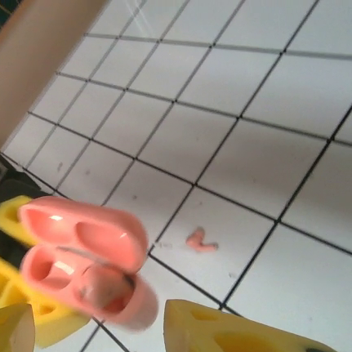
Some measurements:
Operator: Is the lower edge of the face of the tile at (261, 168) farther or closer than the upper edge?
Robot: closer
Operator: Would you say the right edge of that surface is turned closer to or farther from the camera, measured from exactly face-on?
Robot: closer to the camera
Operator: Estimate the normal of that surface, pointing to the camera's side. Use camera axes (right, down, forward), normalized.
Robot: (-0.34, -0.46, -0.82)
